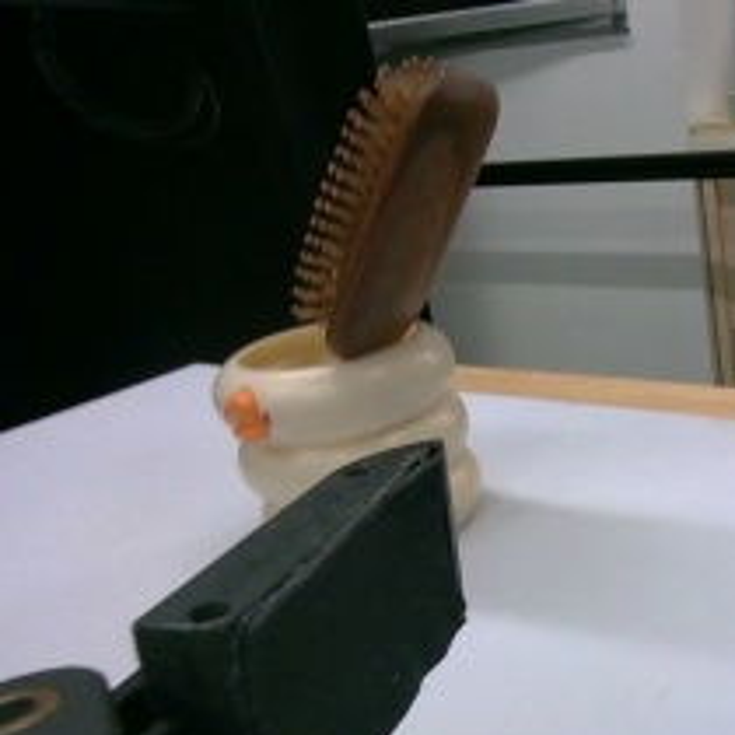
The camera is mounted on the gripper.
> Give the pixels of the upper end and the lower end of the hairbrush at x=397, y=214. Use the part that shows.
x=451, y=65 and x=346, y=359
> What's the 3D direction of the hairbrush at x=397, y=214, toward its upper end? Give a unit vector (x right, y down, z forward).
x=0.29, y=-0.82, z=-0.49
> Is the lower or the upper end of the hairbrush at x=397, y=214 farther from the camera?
The lower end.
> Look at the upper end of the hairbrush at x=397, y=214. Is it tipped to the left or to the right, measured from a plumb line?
To the right.
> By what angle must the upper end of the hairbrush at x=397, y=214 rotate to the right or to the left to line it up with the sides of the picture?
Turn it 20 deg to the left.
